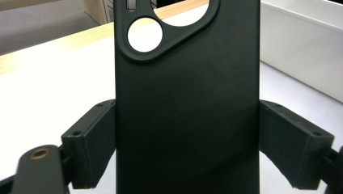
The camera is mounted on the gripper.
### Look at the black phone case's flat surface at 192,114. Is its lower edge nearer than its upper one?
No.

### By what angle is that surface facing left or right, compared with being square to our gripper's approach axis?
1° left.

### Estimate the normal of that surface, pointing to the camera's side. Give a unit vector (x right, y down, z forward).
(-0.02, 0.09, -1.00)

